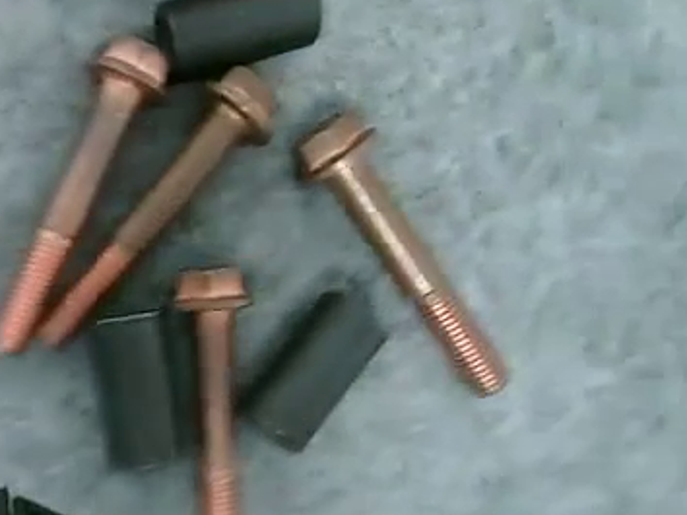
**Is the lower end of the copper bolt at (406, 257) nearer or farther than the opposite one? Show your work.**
Ends: lower (499, 391); upper (317, 129)
Axis, upper to lower (right, down, forward): [0.55, 0.80, 0.24]
Result: Farther.

